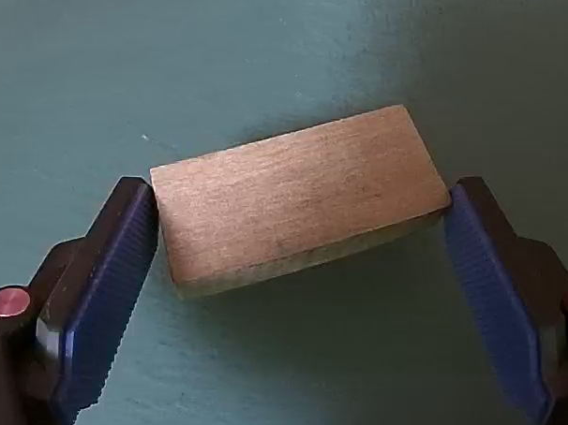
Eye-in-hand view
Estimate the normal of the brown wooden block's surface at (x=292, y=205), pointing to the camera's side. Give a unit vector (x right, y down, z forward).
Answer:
x=0.00, y=-0.34, z=-0.94
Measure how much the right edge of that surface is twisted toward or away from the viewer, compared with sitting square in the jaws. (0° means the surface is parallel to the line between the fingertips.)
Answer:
Away by 1 degree.
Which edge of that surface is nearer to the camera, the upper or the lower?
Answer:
Lower.
